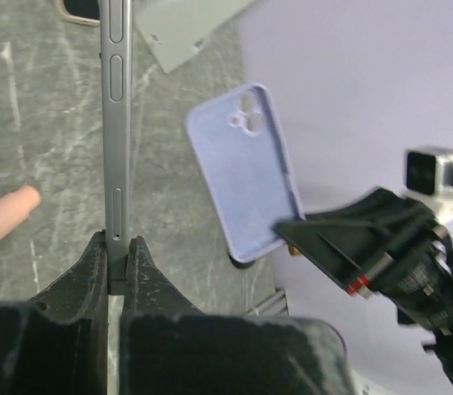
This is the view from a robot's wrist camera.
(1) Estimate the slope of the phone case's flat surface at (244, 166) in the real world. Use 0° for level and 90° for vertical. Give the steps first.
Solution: Normal (right, down, forward): (0.33, 0.28, -0.90)
Up: (0.87, -0.12, -0.48)
Result: 47 degrees
